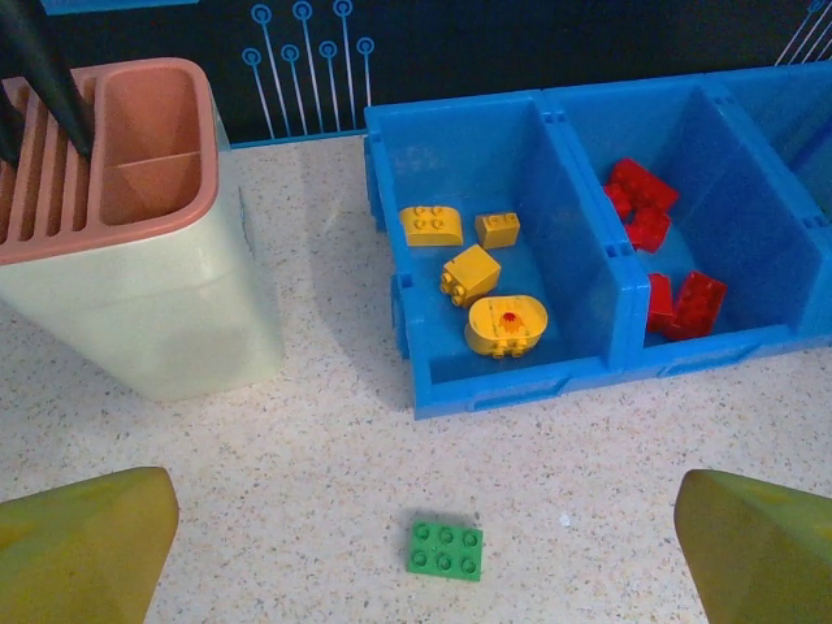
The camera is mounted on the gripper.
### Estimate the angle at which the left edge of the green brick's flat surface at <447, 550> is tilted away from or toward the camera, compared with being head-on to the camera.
Toward by 4 degrees.

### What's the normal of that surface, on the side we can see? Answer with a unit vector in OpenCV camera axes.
[0.02, -0.48, -0.87]

